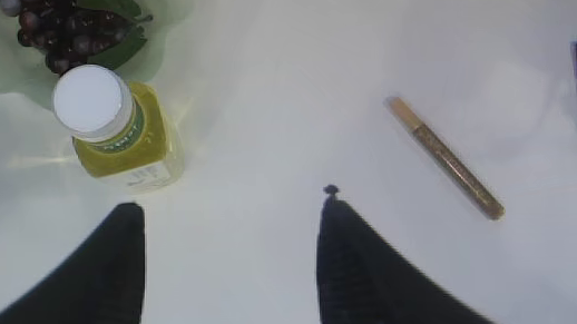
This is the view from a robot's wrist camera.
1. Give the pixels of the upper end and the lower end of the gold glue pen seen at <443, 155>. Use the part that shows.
<391, 98> and <499, 218>
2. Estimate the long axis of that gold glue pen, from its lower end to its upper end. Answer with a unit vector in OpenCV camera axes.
x=-0.63, y=-0.78, z=0.06
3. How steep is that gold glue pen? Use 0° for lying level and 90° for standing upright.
0°.
